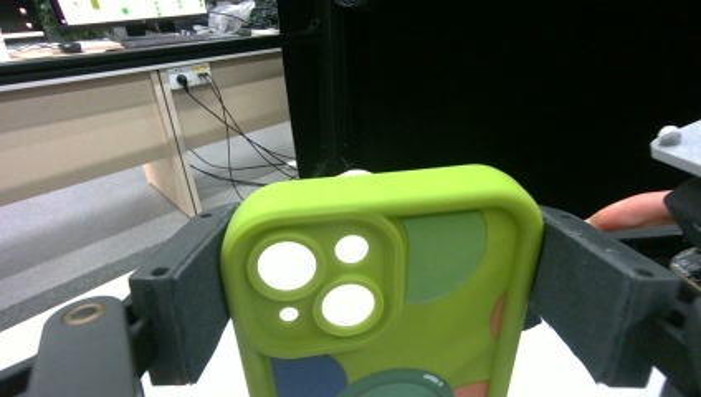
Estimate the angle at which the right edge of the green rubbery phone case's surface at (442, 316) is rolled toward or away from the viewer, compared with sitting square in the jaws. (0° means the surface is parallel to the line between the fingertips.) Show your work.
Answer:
Normal (right, down, forward): [0.11, 0.32, -0.94]
Line between the fingertips: [1.00, 0.00, 0.00]
Result: away by 6 deg
